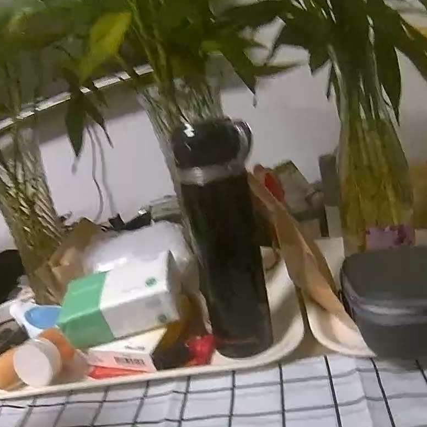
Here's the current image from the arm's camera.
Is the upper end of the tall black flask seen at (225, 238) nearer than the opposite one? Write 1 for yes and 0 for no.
1
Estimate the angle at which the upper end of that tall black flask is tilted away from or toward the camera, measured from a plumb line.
1° toward
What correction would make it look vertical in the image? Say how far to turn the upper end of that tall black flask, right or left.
turn it 9° right
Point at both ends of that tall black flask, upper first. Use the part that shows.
(204, 121) and (244, 357)
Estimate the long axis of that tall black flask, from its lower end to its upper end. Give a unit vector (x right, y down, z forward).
x=-0.16, y=-0.95, z=-0.28
